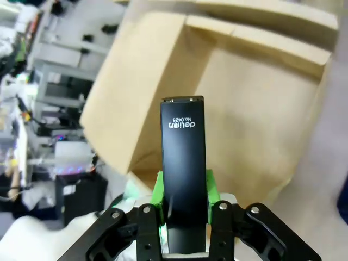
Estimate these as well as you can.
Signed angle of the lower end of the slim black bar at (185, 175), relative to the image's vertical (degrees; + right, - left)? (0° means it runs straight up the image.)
1
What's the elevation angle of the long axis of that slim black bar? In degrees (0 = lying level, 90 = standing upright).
2 deg
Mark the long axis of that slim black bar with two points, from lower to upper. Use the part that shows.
(186, 253) and (183, 96)
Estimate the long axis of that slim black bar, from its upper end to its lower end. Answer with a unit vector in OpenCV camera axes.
x=0.03, y=1.00, z=-0.03
